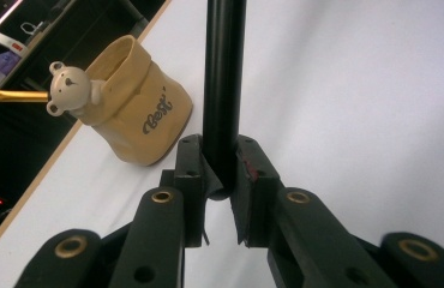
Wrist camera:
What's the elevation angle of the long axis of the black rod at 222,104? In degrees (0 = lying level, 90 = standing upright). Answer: 38°
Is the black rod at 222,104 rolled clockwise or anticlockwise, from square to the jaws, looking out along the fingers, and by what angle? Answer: 1° clockwise
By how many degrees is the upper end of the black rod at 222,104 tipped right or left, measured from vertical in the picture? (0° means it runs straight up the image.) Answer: 3° right
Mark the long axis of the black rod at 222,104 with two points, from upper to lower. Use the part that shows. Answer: 227,0 and 218,198
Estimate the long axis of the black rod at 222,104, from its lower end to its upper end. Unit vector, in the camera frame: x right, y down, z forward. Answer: (0.04, -0.98, -0.20)
